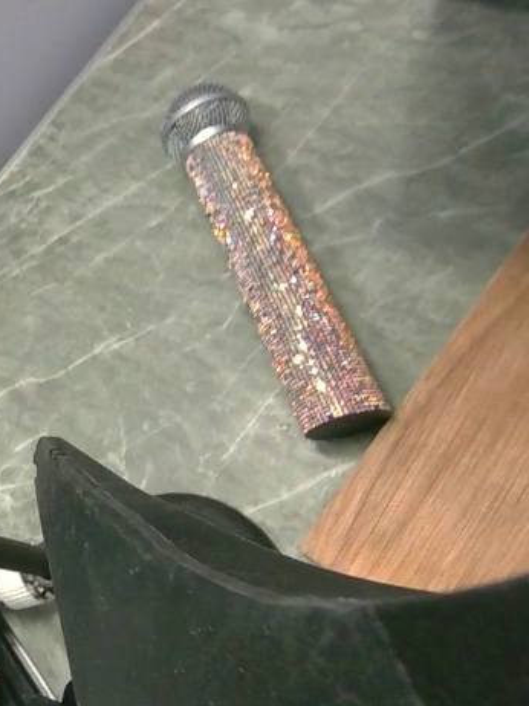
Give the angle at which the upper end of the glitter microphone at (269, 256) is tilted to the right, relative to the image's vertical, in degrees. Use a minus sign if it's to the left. -24
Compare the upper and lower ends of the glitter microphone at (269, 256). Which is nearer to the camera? the lower end
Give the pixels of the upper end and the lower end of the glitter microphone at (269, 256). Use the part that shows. (192, 87) and (349, 433)
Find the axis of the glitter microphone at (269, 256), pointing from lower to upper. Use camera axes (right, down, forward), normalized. [-0.32, -0.87, 0.37]
